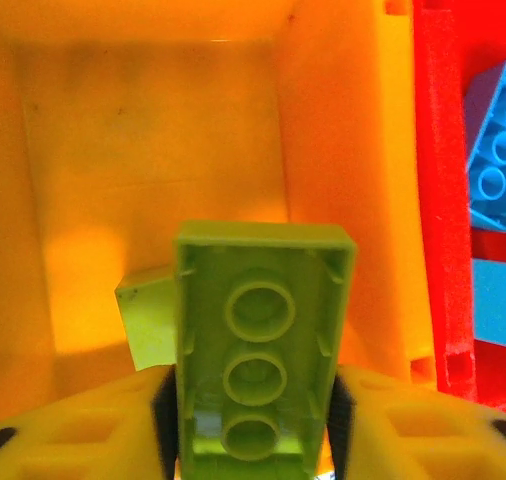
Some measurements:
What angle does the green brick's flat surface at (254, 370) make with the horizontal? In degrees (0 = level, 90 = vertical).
19°.
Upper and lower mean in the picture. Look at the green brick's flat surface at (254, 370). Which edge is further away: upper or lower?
The lower edge.
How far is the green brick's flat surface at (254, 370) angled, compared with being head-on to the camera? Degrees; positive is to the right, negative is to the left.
5
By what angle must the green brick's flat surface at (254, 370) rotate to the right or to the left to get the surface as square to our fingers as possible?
Turn it to the left by 3°.
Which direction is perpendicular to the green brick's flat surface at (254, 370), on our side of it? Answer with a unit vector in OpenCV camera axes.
(0.06, 0.34, -0.94)
